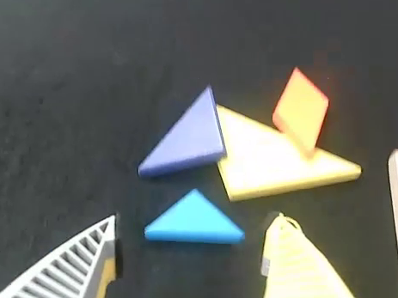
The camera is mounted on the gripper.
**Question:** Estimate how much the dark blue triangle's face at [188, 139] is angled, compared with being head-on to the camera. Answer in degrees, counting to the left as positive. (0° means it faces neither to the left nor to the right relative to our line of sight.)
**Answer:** 11

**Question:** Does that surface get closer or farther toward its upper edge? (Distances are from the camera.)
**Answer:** farther

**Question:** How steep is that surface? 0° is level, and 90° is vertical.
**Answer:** 12 deg

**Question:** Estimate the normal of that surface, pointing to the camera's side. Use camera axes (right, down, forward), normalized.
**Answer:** (-0.14, -0.51, -0.85)

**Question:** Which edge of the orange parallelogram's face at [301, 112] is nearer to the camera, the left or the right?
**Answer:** the left edge

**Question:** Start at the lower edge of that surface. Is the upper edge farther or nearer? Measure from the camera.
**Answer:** farther

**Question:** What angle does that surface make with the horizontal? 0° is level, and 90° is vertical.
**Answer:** 7 deg

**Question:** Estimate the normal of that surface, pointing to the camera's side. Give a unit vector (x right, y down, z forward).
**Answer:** (0.07, -0.68, -0.73)

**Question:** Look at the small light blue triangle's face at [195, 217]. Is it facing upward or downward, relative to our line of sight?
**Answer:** upward

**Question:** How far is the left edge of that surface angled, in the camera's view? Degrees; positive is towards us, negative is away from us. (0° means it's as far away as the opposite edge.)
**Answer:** 2

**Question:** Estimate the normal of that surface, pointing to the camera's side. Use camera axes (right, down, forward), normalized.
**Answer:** (0.04, -0.55, -0.84)

